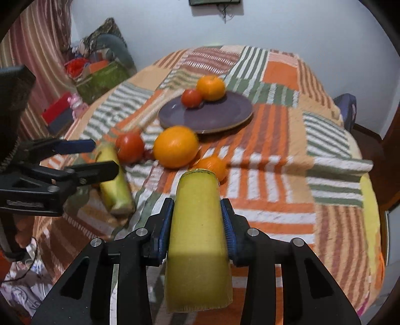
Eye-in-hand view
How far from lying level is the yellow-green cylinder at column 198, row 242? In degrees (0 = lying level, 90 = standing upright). 12°.
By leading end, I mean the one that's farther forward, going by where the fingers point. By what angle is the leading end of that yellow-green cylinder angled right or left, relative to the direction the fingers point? Right by 1°.
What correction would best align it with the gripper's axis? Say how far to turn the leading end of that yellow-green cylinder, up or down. Turn it down by 22°.
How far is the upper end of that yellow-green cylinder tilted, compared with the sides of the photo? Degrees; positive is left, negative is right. 0
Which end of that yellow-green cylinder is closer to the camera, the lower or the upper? Lower.
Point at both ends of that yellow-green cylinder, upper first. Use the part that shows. column 198, row 169 and column 197, row 313
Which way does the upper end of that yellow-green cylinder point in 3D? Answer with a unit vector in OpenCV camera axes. x=-0.01, y=-0.58, z=0.81
